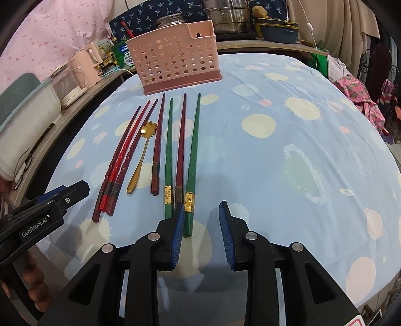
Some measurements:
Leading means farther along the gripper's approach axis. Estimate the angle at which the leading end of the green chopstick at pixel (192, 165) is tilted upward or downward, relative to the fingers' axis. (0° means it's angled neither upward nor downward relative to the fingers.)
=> upward by 37°
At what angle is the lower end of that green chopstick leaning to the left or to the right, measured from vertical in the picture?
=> to the left by 5°
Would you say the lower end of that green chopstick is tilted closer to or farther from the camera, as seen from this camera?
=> closer to the camera
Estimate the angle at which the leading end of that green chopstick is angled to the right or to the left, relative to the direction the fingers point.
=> to the right by 2°
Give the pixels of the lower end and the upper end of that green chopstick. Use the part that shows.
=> (187, 237) and (199, 93)
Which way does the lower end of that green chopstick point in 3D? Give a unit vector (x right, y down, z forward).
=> x=-0.03, y=0.76, z=-0.65
